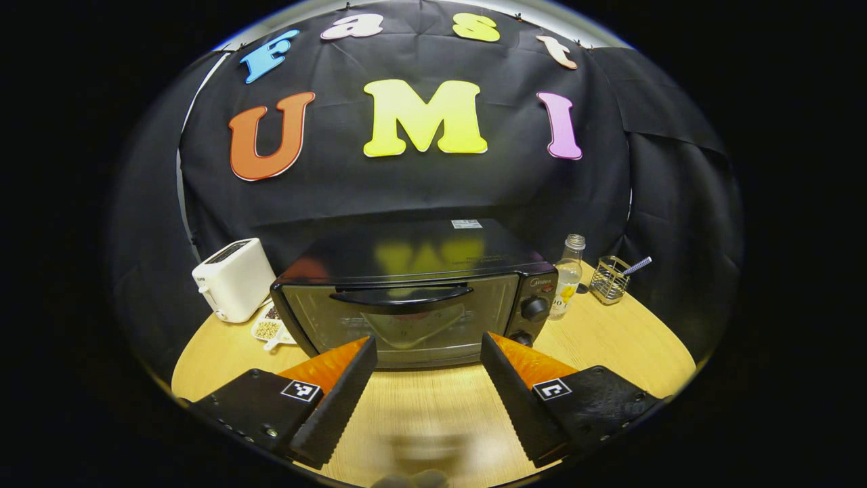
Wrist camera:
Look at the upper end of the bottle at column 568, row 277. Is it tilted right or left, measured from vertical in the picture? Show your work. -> Ends: upper column 575, row 234; lower column 556, row 320
Result: right
